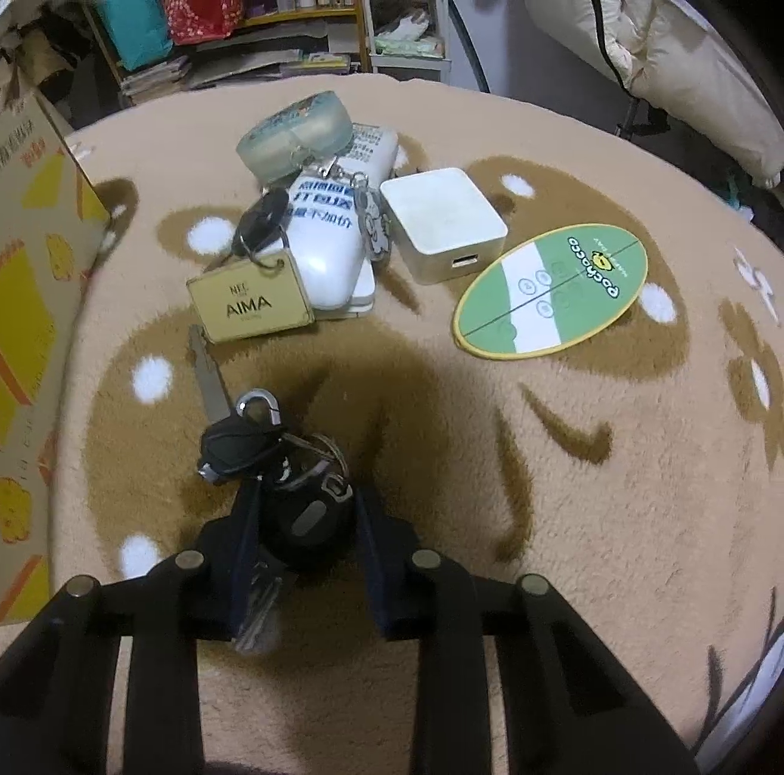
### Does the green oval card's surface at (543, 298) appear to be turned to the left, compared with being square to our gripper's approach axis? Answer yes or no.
yes

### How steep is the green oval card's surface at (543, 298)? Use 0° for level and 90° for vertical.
3°

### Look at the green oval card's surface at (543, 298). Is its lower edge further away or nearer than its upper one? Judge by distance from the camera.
nearer

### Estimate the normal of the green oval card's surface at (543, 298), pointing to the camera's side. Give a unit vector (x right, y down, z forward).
(0.03, -0.35, -0.94)

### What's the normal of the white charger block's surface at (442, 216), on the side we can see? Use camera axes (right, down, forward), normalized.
(0.01, -0.30, -0.95)

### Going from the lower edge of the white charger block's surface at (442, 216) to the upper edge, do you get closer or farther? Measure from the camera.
farther

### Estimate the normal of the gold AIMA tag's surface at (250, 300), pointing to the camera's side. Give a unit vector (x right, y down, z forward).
(-0.17, 0.42, -0.89)

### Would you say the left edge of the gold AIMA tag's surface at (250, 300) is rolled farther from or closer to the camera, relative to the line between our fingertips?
farther from the camera

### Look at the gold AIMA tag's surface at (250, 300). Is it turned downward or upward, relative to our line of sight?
downward

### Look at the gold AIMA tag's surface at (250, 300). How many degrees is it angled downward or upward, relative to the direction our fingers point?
13° downward

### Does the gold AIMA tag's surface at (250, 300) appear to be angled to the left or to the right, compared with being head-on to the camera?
to the left

